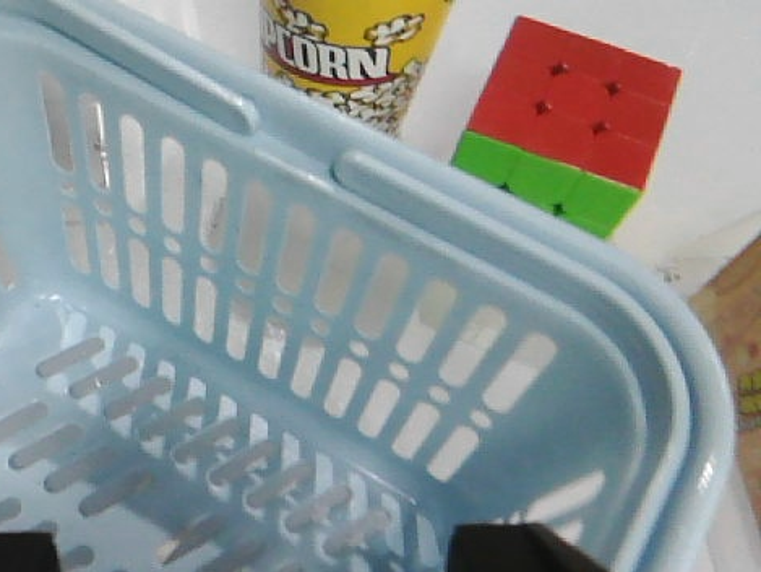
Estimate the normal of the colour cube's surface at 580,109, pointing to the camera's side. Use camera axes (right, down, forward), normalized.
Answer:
(0.19, -0.51, -0.84)
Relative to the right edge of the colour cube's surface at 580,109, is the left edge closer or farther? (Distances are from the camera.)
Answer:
Closer.
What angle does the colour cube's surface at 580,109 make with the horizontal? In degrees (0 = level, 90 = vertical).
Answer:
1°.
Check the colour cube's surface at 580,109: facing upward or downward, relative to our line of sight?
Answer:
Upward.
